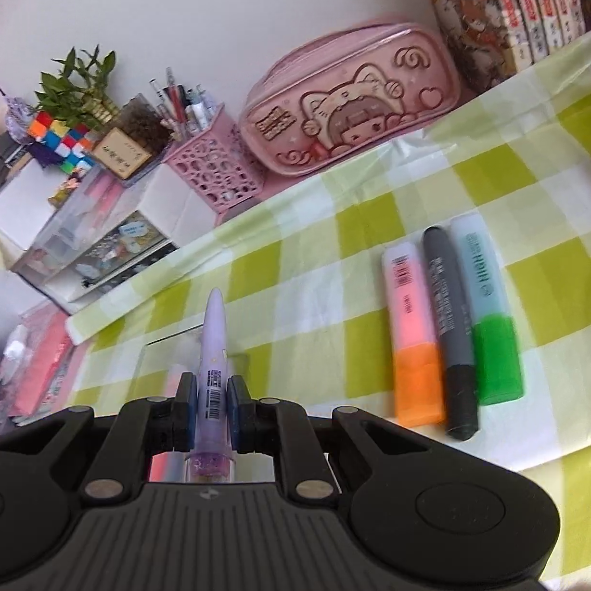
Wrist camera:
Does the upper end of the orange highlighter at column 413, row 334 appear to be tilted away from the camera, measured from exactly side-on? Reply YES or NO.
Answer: YES
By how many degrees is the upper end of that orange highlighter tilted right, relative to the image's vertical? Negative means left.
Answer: -6
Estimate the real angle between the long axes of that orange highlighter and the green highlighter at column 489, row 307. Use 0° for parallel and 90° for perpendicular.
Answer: 4 degrees.
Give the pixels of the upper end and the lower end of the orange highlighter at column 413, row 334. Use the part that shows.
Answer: column 398, row 243 and column 419, row 427
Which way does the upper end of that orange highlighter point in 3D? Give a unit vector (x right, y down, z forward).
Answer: x=0.07, y=-0.78, z=0.62
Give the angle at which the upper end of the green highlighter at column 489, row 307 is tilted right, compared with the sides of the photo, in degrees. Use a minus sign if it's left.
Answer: -12
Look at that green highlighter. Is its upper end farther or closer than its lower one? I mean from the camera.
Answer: Farther.
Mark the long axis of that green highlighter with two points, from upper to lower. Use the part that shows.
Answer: column 464, row 214 and column 502, row 403
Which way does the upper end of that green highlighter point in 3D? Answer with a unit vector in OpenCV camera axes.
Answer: x=0.12, y=-0.79, z=0.60
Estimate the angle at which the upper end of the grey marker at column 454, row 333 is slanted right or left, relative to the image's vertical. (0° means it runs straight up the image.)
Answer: Left by 8 degrees.
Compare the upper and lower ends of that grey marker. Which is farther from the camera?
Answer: Upper.
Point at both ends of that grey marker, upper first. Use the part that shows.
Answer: column 432, row 226 and column 462, row 441
